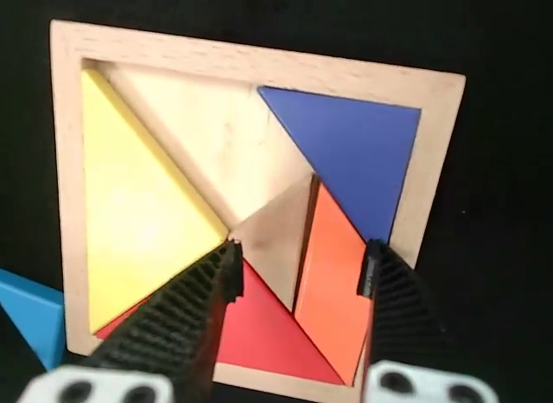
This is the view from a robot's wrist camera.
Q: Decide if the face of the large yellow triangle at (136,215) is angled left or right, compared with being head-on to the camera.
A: Left.
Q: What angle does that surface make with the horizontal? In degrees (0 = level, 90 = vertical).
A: 2°.
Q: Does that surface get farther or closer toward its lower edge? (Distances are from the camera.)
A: Farther.
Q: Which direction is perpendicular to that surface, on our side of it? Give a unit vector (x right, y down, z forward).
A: x=-0.15, y=0.26, z=-0.95
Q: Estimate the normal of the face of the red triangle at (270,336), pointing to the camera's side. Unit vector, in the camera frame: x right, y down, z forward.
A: x=-0.17, y=0.29, z=-0.94
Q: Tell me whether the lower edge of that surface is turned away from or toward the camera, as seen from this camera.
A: Away from the camera.
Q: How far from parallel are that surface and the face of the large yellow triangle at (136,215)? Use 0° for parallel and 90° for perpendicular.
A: 2°.
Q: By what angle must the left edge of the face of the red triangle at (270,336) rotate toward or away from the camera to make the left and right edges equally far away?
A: Turn it 13° toward the camera.
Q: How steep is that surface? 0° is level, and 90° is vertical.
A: 1°.
